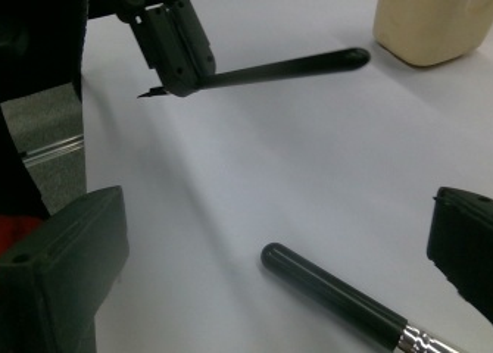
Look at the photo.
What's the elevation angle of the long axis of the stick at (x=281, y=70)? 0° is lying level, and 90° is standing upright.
28 degrees
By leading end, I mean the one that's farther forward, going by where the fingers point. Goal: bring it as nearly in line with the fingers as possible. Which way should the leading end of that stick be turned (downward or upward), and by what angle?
turn it 6 degrees upward
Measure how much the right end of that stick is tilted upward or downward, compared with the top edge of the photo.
9 degrees upward
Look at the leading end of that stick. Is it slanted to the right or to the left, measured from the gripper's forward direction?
to the left
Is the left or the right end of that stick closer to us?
the right end
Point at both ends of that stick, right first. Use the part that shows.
(x=370, y=57) and (x=198, y=83)
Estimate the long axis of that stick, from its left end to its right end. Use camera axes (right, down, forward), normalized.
(0.52, 0.18, -0.83)
